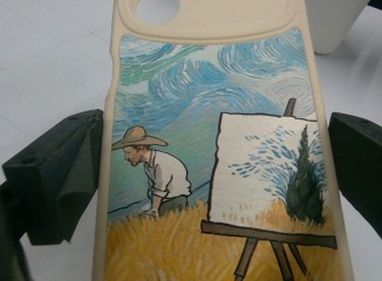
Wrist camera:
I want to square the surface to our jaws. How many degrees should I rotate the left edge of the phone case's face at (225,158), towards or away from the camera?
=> 0°
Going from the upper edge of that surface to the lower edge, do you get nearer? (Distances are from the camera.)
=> yep
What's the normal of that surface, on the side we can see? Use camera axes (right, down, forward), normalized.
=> x=-0.04, y=-0.31, z=-0.95
